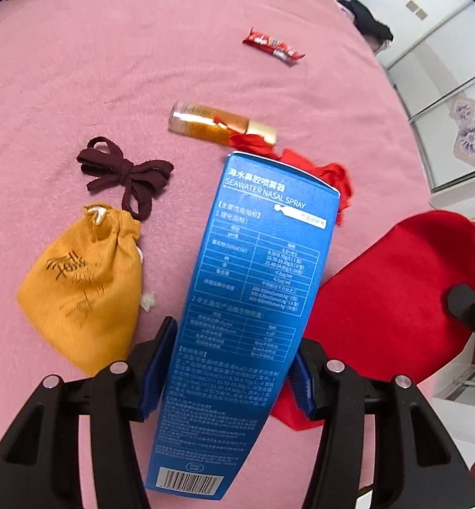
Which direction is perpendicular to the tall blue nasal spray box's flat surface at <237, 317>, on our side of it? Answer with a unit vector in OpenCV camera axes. (0.13, 0.03, -0.99)
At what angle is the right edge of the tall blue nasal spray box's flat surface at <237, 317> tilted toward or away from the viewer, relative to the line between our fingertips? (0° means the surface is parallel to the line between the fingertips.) Away from the viewer by 4 degrees
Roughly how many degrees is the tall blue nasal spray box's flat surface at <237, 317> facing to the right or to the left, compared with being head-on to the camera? To the right by 7 degrees
